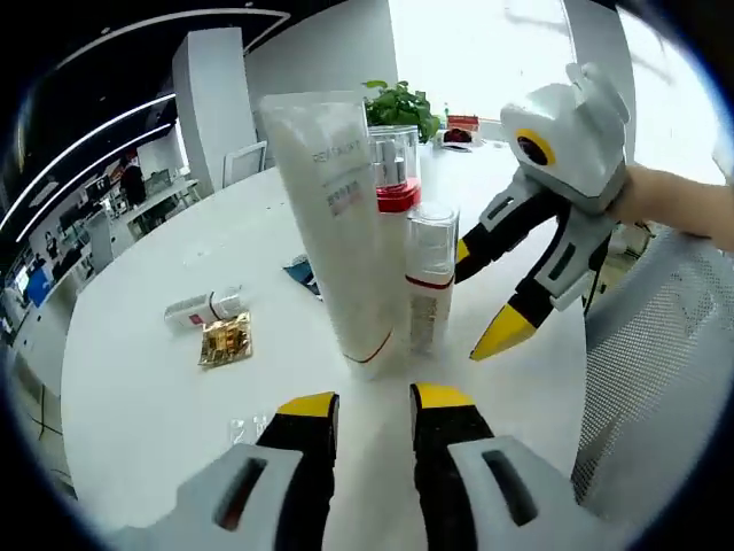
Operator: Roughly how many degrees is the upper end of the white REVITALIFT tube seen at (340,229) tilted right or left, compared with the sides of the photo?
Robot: Left by 14°
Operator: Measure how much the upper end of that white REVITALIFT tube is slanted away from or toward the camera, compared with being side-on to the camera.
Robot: Toward the camera by 37°
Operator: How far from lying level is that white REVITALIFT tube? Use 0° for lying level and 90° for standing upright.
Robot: 86°
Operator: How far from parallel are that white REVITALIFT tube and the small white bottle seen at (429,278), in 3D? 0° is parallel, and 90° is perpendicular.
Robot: 4°
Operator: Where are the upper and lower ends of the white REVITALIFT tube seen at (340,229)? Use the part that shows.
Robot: (307,84) and (378,375)
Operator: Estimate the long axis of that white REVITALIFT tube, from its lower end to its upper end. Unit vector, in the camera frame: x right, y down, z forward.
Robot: [-0.17, -0.79, -0.59]
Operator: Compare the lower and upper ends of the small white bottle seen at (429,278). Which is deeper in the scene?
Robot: The lower end
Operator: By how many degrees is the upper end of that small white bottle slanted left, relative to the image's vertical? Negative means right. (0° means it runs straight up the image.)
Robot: -3
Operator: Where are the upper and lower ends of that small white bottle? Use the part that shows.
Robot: (432,202) and (423,353)
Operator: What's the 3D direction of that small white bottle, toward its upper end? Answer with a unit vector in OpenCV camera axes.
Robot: [-0.11, -0.81, -0.58]
